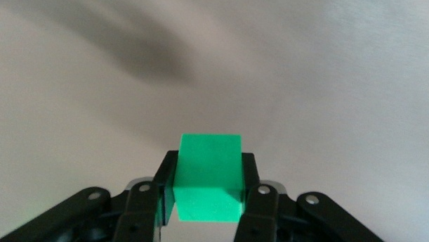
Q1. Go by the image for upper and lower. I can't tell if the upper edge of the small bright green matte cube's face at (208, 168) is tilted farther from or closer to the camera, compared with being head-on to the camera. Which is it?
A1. Farther from the camera.

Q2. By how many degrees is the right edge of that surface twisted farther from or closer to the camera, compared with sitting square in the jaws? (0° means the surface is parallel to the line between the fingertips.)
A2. 3 degrees farther from the camera.

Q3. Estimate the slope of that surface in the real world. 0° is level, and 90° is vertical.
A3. 86 degrees.

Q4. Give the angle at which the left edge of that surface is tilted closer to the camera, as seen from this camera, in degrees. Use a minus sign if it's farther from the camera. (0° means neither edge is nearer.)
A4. -1

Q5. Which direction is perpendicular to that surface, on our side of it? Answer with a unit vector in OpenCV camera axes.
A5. [0.00, -0.68, -0.74]

